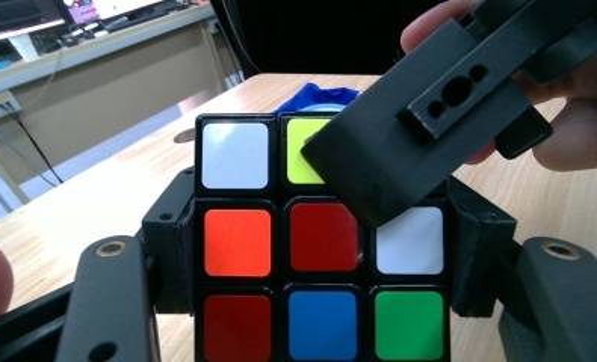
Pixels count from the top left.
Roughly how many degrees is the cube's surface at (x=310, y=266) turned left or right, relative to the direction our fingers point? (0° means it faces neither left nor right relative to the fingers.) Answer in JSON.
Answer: {"direction": "left", "degrees": 4}
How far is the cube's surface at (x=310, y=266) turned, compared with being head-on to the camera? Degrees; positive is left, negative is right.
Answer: -2
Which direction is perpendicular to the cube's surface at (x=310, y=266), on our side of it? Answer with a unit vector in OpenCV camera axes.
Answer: [0.01, -0.02, -1.00]
